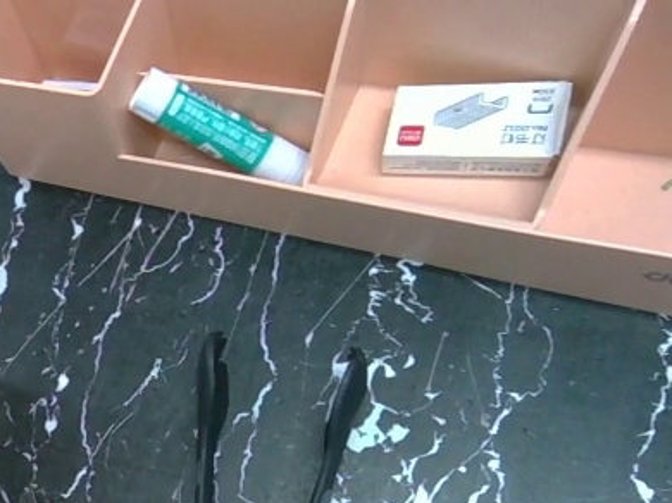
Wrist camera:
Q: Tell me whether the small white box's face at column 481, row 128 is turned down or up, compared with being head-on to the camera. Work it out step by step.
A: Normal (right, down, forward): [0.00, -0.37, -0.93]
Result: Up
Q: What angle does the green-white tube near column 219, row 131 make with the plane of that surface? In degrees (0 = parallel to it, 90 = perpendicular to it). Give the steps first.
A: Ends: left column 136, row 87; right column 304, row 176
Axis, right to left (right, down, forward): [-0.79, -0.48, -0.38]
Other normal: [0.00, -0.37, -0.93]
Result: 32°
